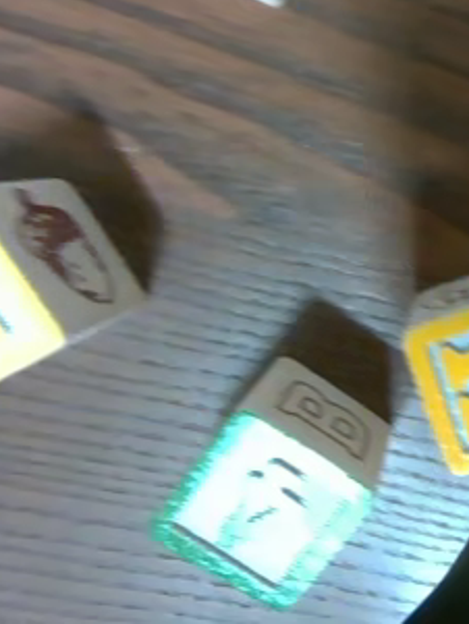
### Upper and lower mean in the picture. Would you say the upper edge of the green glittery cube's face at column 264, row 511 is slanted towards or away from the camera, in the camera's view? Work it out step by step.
Normal (right, down, forward): (-0.30, 0.24, -0.92)
Result: Towards.

